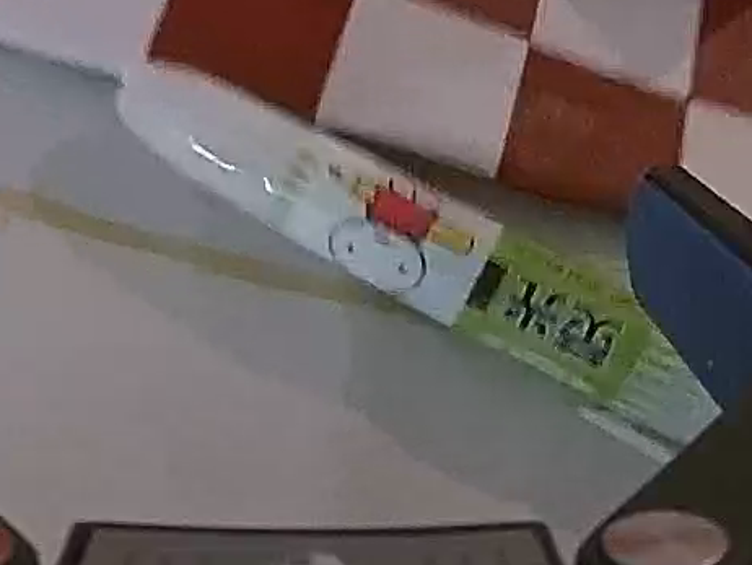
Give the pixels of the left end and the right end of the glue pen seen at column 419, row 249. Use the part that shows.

column 126, row 76 and column 717, row 408

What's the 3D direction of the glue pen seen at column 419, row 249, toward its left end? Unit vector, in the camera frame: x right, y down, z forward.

[-0.86, -0.50, 0.12]

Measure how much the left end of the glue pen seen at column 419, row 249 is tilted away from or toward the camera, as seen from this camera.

6 degrees away from the camera

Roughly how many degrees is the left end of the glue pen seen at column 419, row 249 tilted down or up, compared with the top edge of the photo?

29 degrees up

